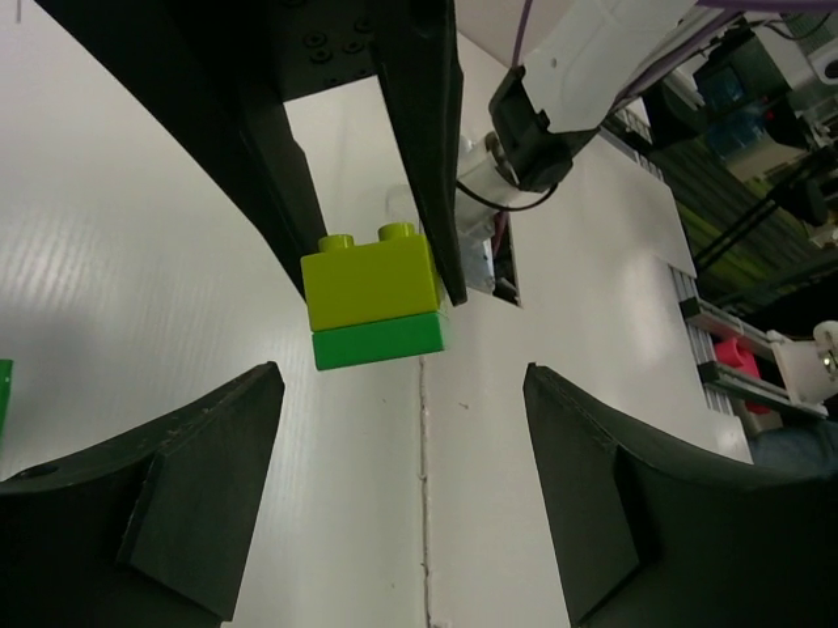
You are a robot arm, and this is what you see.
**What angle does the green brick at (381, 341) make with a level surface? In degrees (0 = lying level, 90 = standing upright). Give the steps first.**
Ends: right (447, 329); left (314, 354)
Axis, left to right (right, down, forward): (0.98, -0.18, -0.10)
Up: (0.59, -0.38, -0.71)
Result: 46°

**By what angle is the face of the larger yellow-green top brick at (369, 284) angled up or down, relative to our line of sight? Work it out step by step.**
Normal (right, down, forward): (-0.12, -0.07, -0.99)
Result: 8° up

